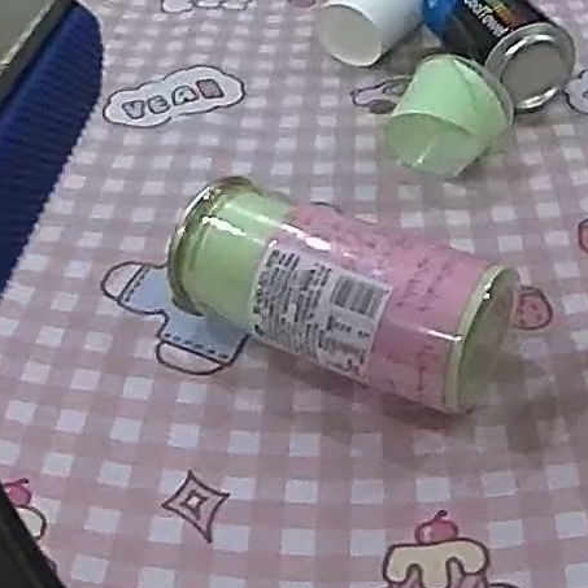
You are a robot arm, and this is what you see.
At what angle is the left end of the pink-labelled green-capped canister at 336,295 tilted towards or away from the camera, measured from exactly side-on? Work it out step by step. Ends: left 177,224; right 501,352
Axis, right to left (right, down, forward): [-0.81, -0.37, 0.45]
Result: away from the camera by 25 degrees
